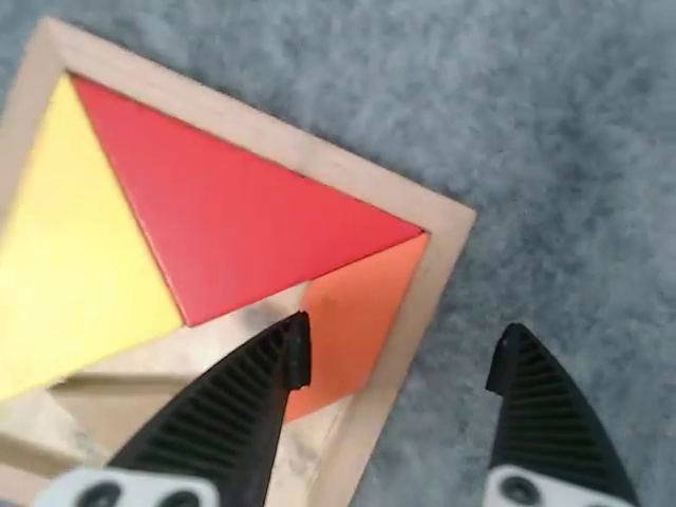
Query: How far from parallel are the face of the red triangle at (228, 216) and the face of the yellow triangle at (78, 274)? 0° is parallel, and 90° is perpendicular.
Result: 3°
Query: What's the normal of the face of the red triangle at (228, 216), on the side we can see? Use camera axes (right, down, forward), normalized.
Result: [0.09, 0.05, -0.99]
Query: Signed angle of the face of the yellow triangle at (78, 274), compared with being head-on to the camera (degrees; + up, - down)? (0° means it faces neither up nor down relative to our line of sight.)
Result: -8
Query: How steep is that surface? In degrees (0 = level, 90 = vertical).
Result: 2°
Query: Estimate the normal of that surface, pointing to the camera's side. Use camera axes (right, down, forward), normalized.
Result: [0.05, 0.08, -1.00]
